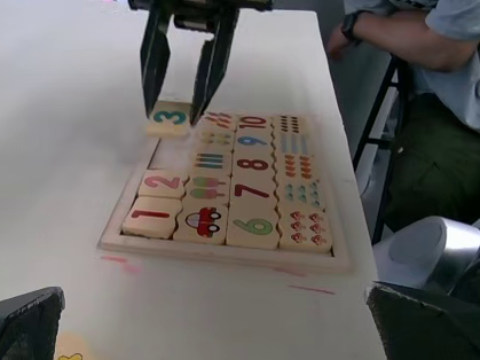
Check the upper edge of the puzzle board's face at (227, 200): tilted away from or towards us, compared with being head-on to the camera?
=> Away
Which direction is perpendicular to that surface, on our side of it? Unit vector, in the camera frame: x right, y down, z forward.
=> x=0.08, y=-0.87, z=-0.49
